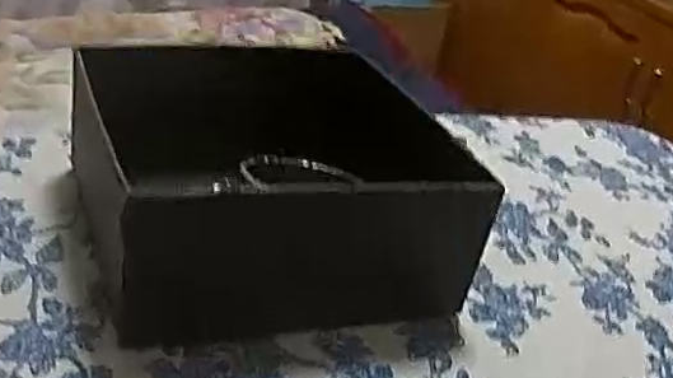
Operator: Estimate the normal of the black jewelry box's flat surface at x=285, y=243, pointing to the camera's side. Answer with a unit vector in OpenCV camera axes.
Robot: x=0.37, y=0.52, z=-0.77
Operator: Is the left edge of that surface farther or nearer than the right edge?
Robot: Nearer
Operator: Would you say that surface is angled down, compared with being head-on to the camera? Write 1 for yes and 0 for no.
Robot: 1
